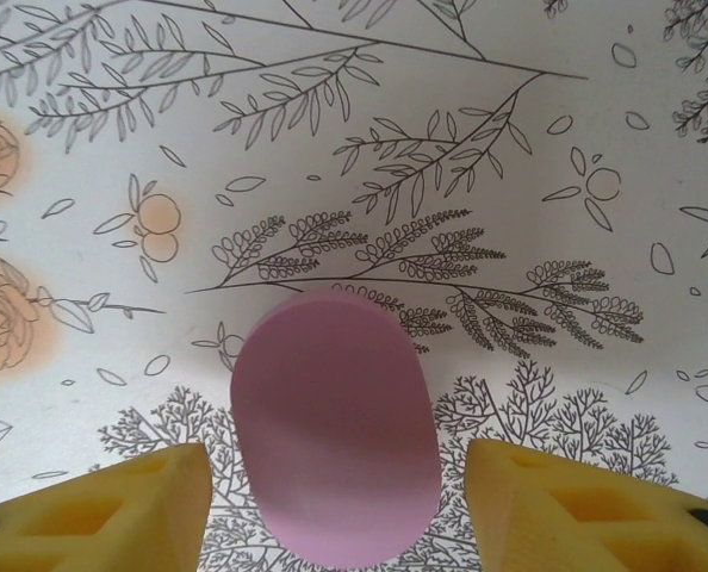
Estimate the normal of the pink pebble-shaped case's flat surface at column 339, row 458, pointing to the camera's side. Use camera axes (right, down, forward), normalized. [0.02, 0.18, -0.98]
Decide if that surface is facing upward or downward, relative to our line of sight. down
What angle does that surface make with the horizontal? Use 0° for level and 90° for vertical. 3 degrees
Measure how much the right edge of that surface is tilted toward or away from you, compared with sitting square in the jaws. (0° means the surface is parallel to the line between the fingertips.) toward by 2 degrees
